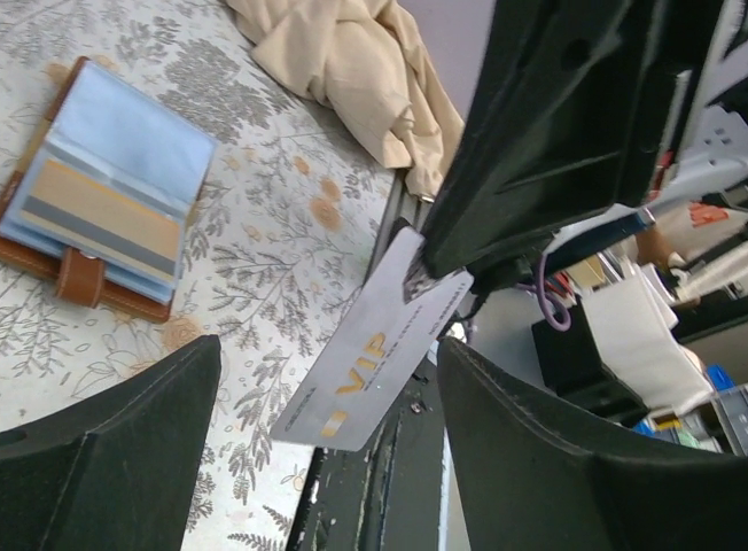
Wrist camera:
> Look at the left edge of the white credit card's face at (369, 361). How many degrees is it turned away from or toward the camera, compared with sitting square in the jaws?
Toward the camera by 28°.
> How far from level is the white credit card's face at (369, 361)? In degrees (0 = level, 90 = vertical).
60°.
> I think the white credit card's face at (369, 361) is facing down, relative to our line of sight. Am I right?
Yes.
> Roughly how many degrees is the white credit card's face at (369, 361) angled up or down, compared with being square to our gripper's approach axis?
Up by 17°.
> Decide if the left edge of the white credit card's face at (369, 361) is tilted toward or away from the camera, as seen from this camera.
Toward the camera.
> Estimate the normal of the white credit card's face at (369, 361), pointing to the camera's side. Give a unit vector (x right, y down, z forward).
[0.52, 0.48, -0.70]
